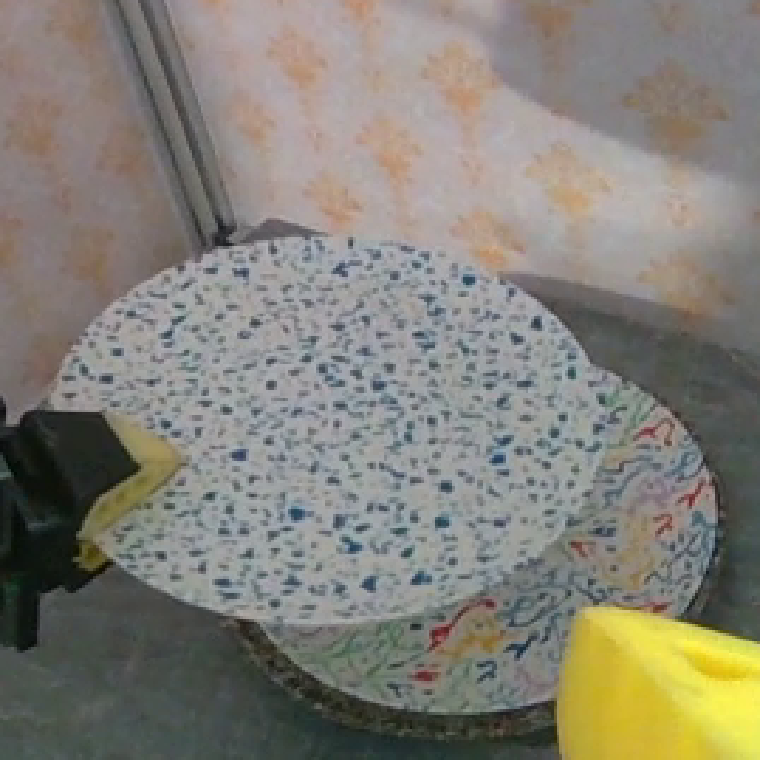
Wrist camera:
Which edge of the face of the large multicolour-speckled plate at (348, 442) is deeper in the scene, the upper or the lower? upper
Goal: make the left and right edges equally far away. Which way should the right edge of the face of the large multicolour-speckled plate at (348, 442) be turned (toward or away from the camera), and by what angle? turn it 1° away from the camera
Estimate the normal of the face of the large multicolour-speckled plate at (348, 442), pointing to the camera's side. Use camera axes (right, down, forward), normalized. (0.00, -0.74, -0.68)
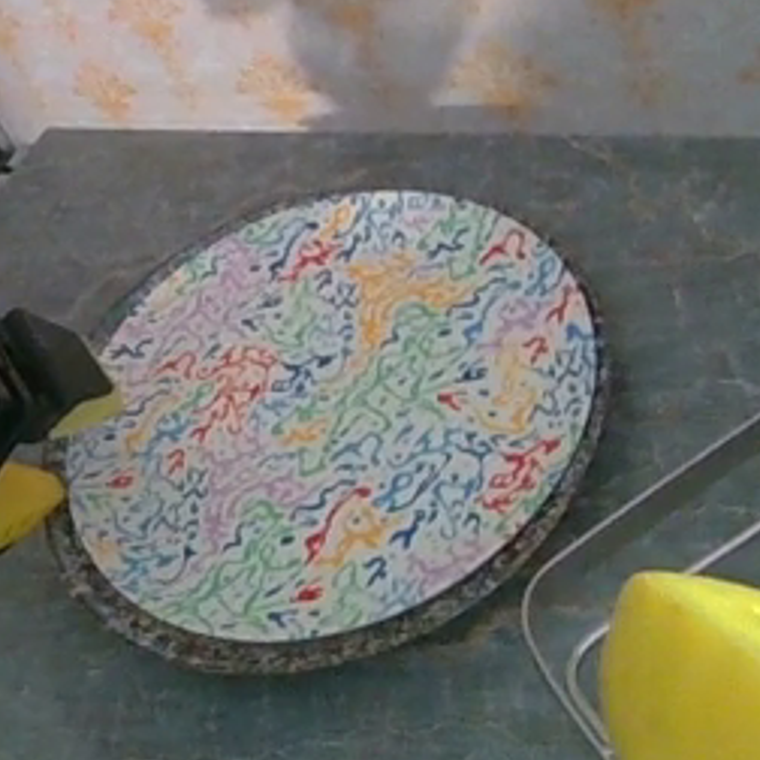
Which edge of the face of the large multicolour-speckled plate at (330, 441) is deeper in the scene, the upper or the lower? upper
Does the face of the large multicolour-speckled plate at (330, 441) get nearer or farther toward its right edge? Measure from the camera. nearer
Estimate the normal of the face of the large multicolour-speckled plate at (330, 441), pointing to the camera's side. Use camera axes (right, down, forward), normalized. (-0.32, -0.61, -0.72)
